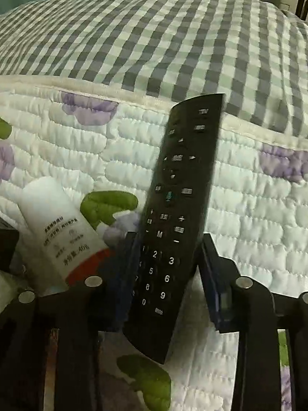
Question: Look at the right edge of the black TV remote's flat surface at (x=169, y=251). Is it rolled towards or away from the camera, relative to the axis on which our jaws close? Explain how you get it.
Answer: Normal (right, down, forward): [-0.58, -0.23, -0.78]
Line between the fingertips: [1.00, 0.01, -0.06]
Result: Towards

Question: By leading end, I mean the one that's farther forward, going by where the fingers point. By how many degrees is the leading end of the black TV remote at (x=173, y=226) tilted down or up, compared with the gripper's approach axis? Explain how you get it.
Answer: Ends: upper (x=197, y=89); lower (x=145, y=361)
Axis, lower to upper (right, down, forward): [0.20, -0.97, 0.13]
Fingers: [0.06, -0.36, 0.93]
Result: 61 degrees up

